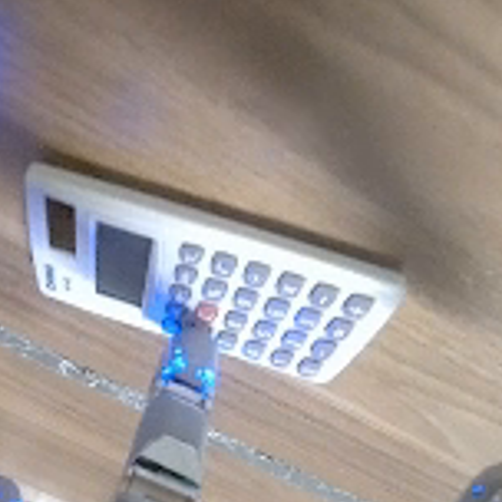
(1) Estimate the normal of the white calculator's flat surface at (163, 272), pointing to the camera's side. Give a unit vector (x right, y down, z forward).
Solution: (-0.21, 0.80, -0.56)
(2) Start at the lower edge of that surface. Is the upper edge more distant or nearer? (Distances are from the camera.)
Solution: Nearer.
